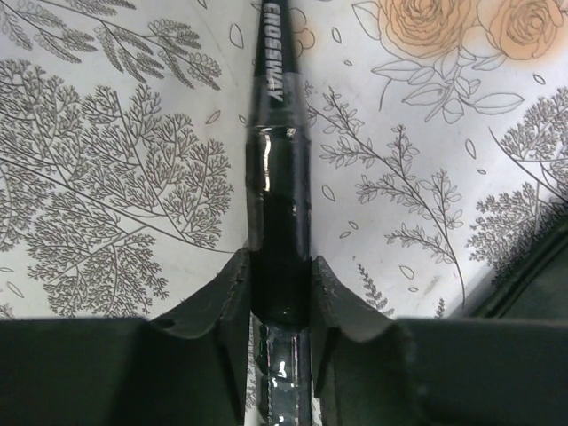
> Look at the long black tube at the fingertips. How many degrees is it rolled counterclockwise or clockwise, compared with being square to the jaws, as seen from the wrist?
Counterclockwise by 2 deg
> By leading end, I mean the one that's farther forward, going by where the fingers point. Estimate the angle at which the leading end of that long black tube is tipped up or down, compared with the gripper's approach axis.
Up by 51 deg
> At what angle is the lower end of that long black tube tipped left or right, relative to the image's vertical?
Right by 1 deg
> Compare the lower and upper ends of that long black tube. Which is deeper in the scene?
Lower
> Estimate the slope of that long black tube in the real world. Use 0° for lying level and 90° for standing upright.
3 deg
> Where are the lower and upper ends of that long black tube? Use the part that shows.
(284,425) and (275,0)
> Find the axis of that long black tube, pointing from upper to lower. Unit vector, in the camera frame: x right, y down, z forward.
[0.02, 0.99, 0.17]
